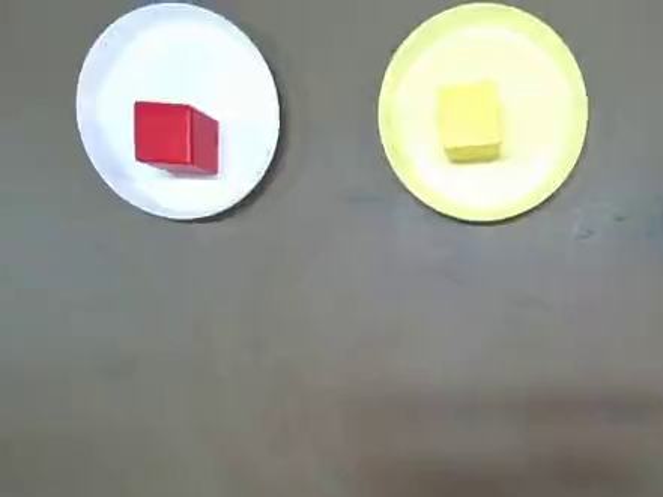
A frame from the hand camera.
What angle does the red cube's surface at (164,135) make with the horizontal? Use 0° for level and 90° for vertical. 2 degrees
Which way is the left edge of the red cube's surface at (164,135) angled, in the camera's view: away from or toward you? away
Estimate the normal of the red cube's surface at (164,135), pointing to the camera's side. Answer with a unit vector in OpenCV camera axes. (-0.30, -0.03, -0.95)
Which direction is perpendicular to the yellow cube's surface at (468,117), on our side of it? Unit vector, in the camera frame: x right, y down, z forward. (-0.27, -0.03, -0.96)
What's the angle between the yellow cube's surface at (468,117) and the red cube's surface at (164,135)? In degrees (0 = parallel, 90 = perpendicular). 2 degrees
